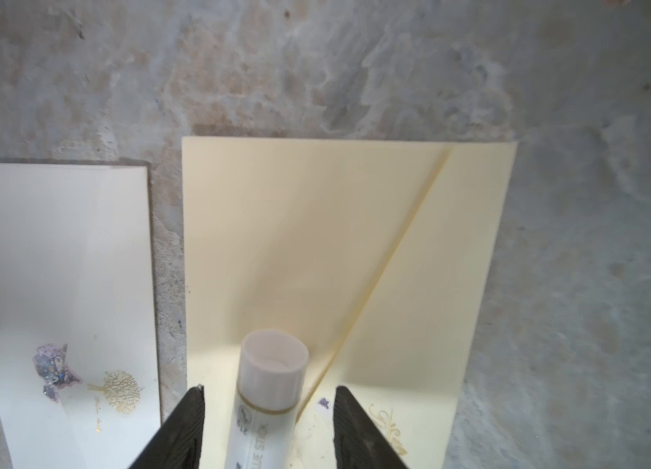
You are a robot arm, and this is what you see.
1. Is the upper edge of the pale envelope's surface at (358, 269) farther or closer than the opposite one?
closer
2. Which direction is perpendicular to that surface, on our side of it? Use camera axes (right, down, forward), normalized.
x=0.02, y=0.14, z=-0.99
